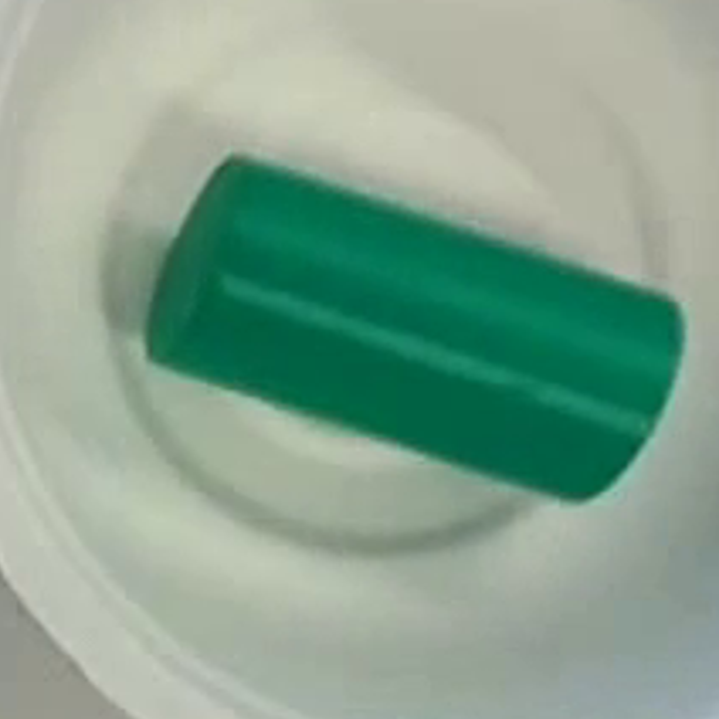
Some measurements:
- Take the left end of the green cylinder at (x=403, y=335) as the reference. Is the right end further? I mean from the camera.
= Yes
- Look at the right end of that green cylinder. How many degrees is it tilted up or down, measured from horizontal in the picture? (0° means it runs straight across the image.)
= 21 deg down
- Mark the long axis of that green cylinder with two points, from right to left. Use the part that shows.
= (x=655, y=431) and (x=167, y=245)
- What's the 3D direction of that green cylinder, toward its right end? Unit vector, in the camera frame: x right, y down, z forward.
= (0.88, 0.39, 0.28)
